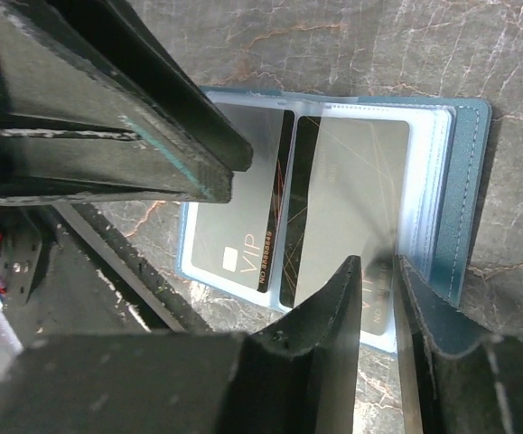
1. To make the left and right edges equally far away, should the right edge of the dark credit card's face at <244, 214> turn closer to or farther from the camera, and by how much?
Turn it farther from the camera by 50 degrees.
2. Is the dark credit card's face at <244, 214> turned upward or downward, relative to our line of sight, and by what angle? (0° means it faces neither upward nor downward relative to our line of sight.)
Upward by 2 degrees.
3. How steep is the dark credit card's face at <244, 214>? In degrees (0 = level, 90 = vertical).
2 degrees.
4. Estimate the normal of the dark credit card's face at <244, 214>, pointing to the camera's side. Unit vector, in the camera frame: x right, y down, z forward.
(-0.74, -0.02, -0.67)
